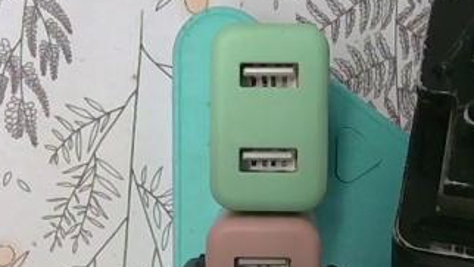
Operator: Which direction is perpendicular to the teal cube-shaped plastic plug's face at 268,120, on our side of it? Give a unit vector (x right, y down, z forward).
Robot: (-0.07, -0.06, -1.00)
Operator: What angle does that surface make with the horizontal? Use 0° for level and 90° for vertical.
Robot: 12°.
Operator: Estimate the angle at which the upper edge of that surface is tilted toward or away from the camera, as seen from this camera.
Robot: 5° away from the camera.
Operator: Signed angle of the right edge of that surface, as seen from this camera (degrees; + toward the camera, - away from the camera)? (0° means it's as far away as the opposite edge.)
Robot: 1
